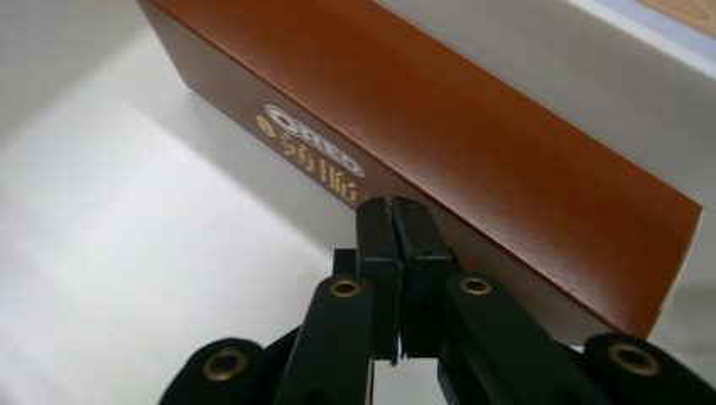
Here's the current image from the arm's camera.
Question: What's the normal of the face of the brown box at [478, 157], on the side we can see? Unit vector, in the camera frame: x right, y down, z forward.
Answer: (0.03, -0.35, -0.94)

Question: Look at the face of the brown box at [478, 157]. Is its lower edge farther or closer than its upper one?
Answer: closer

